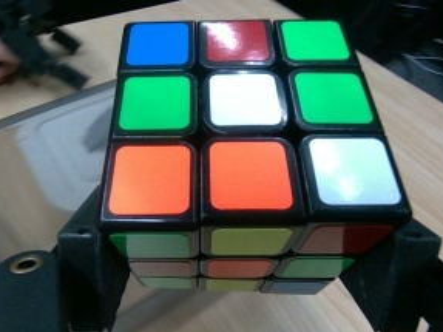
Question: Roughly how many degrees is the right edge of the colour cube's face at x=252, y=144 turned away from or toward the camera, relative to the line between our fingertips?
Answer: Toward by 2°

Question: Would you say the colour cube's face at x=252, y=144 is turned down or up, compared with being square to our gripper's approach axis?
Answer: Up

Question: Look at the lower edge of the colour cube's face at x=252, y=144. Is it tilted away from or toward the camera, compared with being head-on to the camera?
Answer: Toward

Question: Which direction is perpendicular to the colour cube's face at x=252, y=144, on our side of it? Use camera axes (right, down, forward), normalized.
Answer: x=0.03, y=-0.49, z=-0.87

